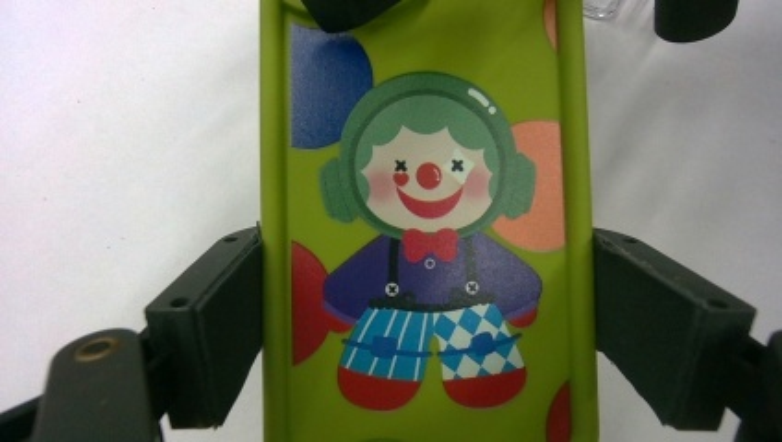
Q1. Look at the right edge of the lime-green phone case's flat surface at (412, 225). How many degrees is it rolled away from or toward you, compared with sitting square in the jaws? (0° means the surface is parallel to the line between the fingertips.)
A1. away from me by 1 degree

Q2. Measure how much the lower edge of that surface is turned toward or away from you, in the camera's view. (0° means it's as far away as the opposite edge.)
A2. toward me by 1 degree

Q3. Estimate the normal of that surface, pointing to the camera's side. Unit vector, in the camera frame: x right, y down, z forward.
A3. [0.01, -0.03, -1.00]

